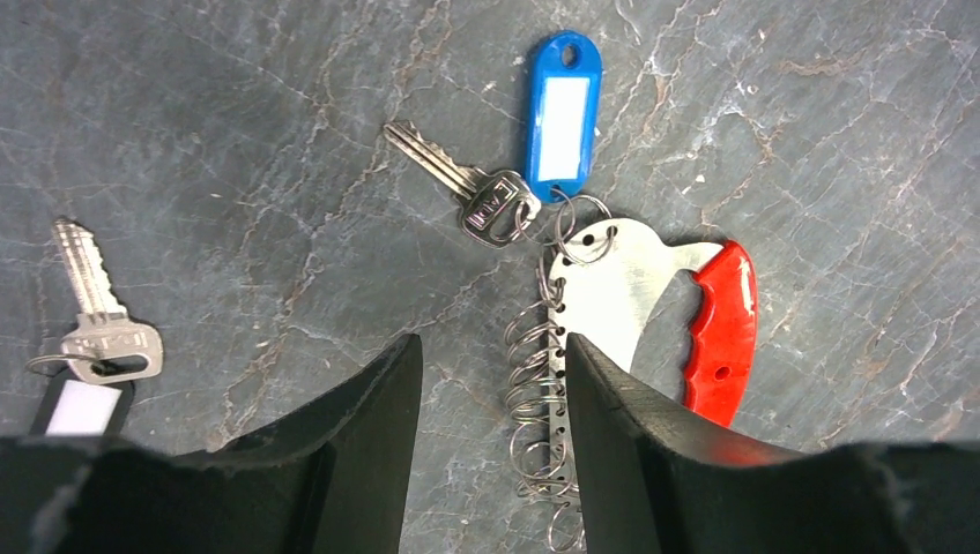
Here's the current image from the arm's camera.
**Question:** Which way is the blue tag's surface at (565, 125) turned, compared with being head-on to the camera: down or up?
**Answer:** Down.

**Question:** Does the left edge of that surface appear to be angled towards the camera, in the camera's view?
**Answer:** Yes.

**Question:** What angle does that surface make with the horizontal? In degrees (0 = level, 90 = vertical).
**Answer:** 6°.

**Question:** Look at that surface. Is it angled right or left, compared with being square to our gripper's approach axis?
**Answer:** Right.

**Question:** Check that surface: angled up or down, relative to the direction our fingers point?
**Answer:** Up.

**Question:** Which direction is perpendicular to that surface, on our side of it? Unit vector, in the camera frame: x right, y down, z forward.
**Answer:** x=0.29, y=0.46, z=-0.84

